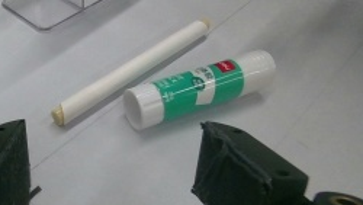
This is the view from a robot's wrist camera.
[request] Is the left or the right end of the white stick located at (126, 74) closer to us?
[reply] the left end
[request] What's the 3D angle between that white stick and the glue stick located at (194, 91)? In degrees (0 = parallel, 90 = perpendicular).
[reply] 19 degrees
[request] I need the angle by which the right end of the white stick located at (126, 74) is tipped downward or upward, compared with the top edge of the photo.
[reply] 32 degrees upward
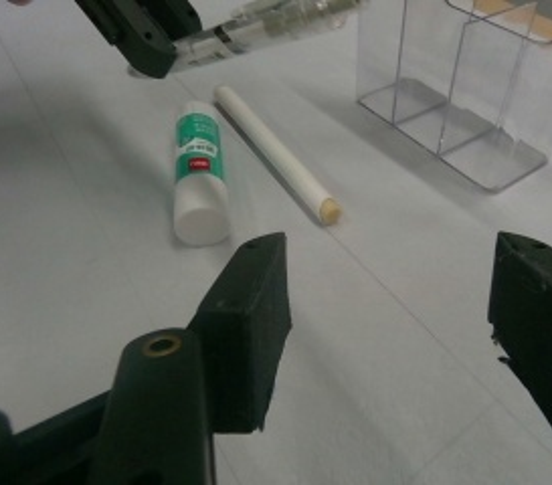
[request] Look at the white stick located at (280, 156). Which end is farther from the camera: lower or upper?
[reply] the upper end
